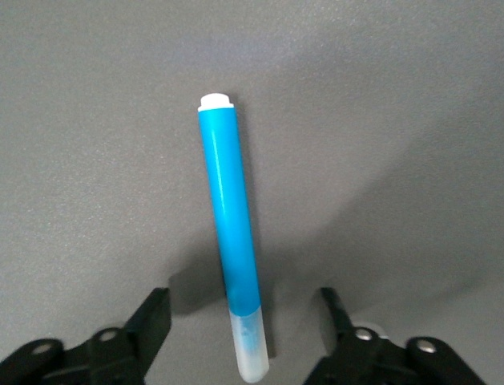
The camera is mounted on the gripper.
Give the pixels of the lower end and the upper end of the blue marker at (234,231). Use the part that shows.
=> (255,382) and (214,93)
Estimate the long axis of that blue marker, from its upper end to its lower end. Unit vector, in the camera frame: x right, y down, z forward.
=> (0.12, 0.97, 0.20)
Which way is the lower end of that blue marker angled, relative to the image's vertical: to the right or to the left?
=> Right
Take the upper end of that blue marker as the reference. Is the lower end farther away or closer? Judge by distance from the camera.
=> Farther away
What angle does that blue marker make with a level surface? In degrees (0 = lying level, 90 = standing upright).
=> 2°
